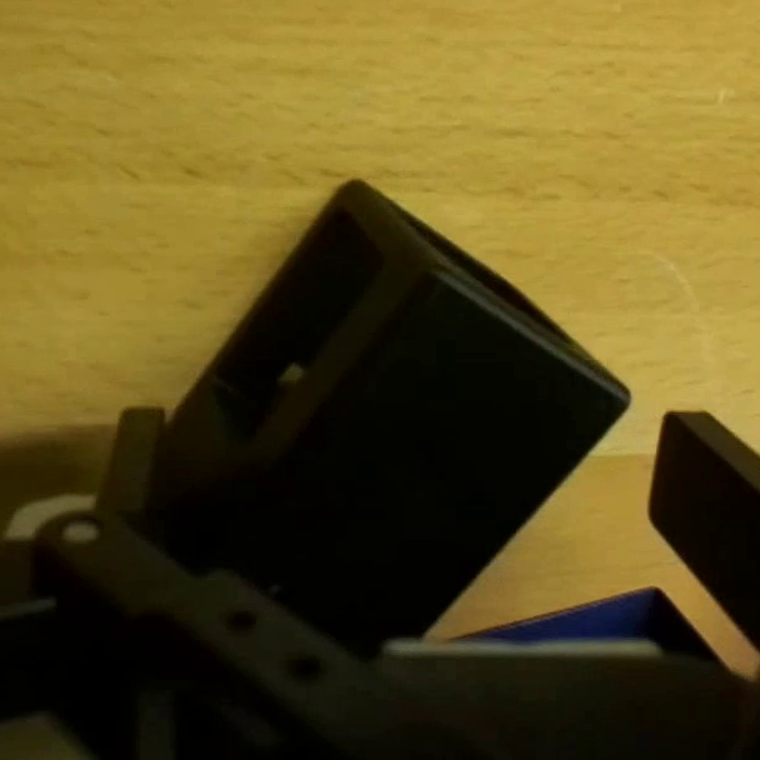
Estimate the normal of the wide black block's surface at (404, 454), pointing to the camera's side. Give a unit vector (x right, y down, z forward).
x=0.28, y=0.39, z=-0.88
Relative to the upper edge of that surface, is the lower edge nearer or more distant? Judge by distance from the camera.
More distant.
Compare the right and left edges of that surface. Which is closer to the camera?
The left edge.
